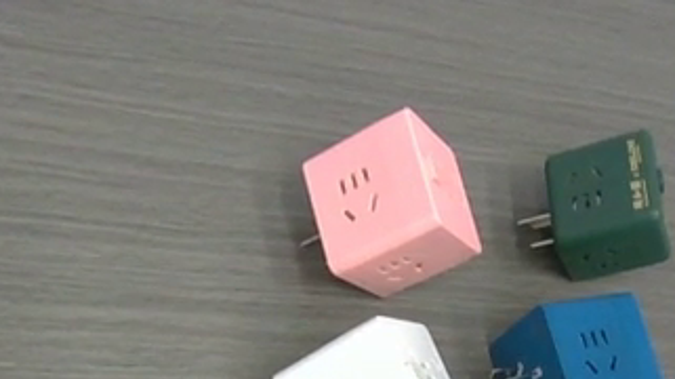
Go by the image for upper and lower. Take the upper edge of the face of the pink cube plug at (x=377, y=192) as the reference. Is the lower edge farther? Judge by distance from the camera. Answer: no
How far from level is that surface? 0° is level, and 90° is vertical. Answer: 45 degrees
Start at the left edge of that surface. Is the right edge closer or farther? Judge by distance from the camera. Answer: closer
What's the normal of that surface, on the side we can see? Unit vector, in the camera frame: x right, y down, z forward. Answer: x=-0.45, y=-0.31, z=-0.84
